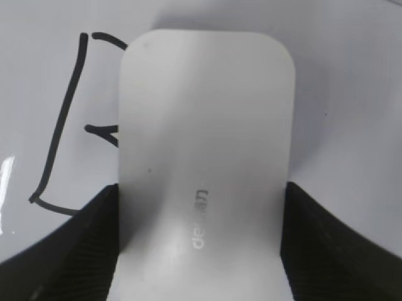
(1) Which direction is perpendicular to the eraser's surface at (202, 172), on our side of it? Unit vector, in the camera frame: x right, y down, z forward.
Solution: [-0.02, 0.11, -0.99]
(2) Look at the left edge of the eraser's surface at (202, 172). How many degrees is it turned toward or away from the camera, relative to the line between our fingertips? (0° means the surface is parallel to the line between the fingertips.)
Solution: Away from the camera by 3 degrees
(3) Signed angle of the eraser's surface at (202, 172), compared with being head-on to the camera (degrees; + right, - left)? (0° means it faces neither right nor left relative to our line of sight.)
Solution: -1
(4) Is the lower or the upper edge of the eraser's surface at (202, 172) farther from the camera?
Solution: The lower edge
